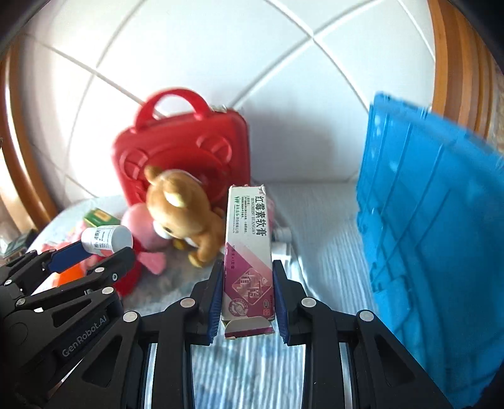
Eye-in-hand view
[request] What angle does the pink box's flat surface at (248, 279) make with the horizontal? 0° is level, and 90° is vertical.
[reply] 14 degrees
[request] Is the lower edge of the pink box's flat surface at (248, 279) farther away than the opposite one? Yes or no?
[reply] No
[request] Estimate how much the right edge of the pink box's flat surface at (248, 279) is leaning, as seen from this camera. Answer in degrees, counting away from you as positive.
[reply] -5
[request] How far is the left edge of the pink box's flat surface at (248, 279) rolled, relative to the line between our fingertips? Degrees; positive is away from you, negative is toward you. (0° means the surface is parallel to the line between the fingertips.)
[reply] 5
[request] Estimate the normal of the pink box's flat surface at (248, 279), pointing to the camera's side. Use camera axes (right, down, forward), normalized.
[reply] (-0.08, -0.63, -0.78)
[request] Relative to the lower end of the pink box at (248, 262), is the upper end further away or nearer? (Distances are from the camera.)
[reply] Further away
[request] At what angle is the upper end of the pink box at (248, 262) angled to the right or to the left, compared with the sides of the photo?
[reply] 1 degree right
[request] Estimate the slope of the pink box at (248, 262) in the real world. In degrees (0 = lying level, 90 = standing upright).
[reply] 13 degrees
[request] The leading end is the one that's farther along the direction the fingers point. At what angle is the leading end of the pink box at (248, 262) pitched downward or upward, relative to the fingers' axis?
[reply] 39 degrees up
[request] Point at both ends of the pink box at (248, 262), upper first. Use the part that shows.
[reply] (249, 186) and (246, 338)
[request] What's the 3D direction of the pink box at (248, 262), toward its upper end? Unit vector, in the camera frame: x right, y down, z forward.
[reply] (0.00, -0.77, 0.64)
